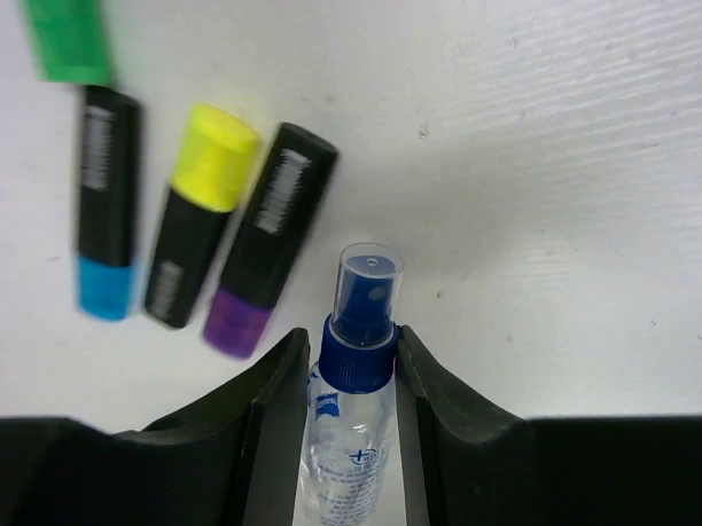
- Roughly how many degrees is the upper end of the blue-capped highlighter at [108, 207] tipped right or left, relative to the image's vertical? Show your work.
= Ends: upper [117, 91]; lower [99, 320]
Result: 4° right
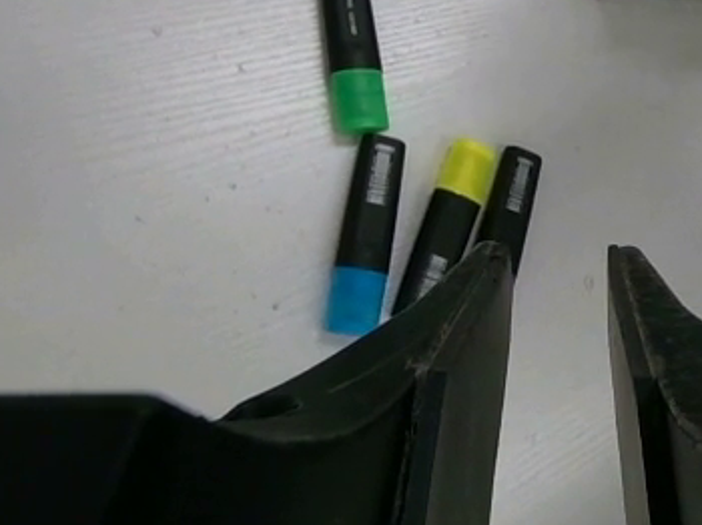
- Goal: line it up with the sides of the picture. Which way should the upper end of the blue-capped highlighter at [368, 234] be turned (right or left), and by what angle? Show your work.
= Ends: upper [385, 136]; lower [350, 334]
Result: turn it 10° left
